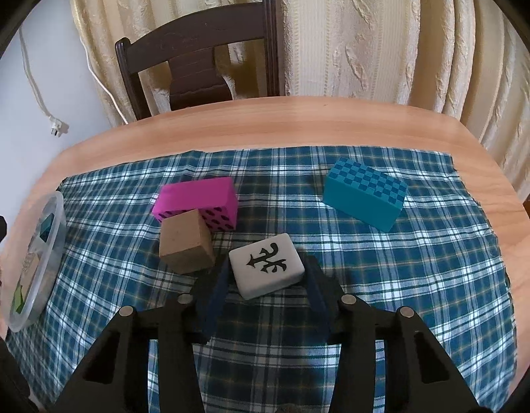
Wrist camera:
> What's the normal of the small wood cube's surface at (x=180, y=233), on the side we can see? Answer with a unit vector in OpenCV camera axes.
[-0.08, -0.64, -0.77]
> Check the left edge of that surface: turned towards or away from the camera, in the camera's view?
away
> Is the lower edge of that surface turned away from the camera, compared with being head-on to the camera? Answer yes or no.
no
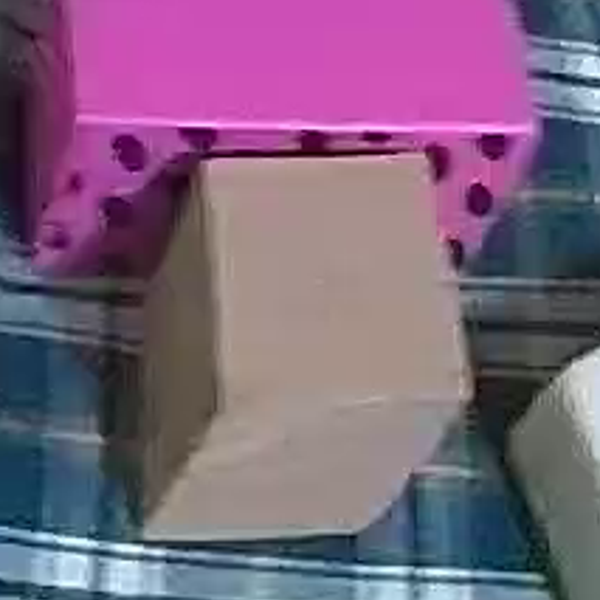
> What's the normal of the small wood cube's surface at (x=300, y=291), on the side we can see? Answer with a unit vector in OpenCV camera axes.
[0.29, -0.52, -0.80]
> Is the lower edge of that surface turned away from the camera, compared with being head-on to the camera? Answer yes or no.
no
